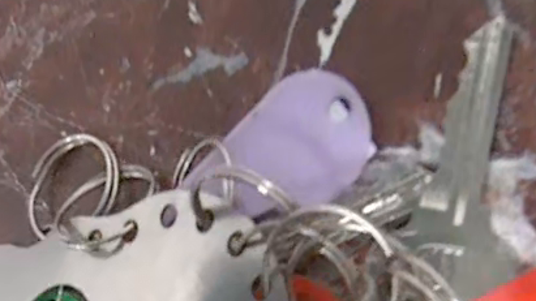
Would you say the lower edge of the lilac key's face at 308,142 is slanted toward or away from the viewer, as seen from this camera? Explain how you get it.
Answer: Normal (right, down, forward): (-0.48, -0.31, -0.82)
Result: Toward the viewer.
